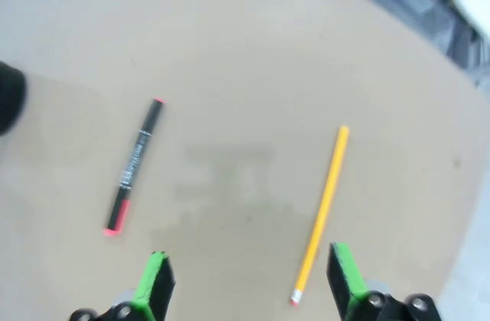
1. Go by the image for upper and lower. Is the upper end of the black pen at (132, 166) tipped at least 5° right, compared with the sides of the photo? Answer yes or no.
yes
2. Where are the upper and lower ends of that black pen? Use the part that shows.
(159, 98) and (111, 236)
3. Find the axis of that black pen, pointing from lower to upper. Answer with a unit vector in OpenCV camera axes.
(0.35, -0.93, 0.09)
